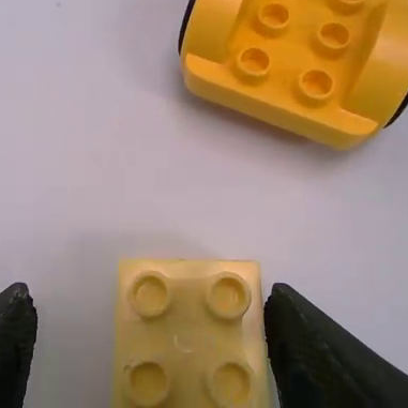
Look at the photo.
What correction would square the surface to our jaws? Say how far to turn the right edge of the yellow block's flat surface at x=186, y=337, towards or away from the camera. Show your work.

Normal (right, down, forward): (0.09, -0.29, -0.95)
Line between the fingertips: (0.99, -0.01, 0.13)
Result: Turn it away from the camera by 2°.

